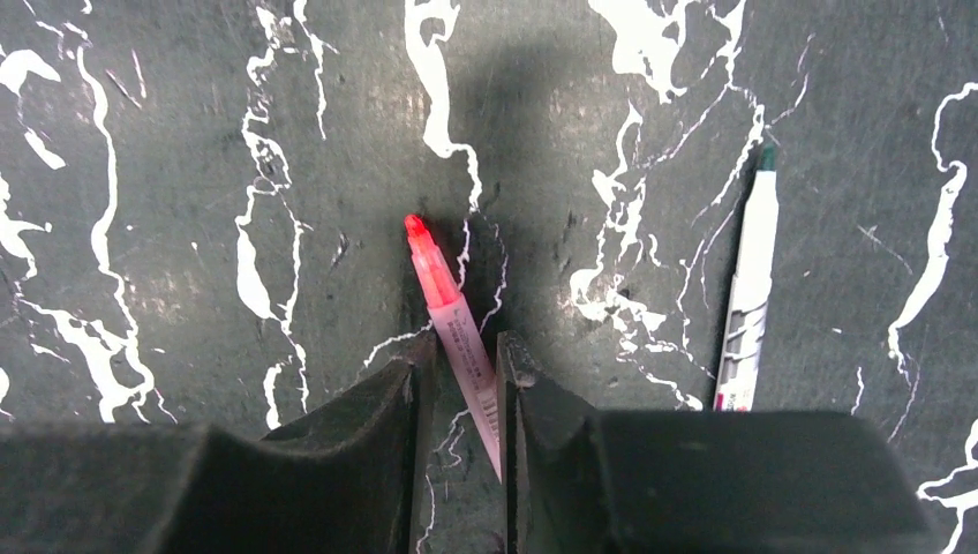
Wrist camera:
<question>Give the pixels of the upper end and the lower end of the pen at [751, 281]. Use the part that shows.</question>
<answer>[768, 145] and [734, 413]</answer>
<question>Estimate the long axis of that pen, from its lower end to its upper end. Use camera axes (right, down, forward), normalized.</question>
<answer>(0.00, -0.97, -0.24)</answer>
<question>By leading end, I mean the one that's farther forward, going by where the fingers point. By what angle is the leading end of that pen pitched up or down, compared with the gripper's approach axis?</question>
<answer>up by 54 deg</answer>
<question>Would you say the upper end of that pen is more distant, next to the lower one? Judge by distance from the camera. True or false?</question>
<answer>false</answer>
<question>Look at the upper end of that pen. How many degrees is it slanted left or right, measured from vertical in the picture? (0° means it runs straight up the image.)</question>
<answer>right by 7 deg</answer>
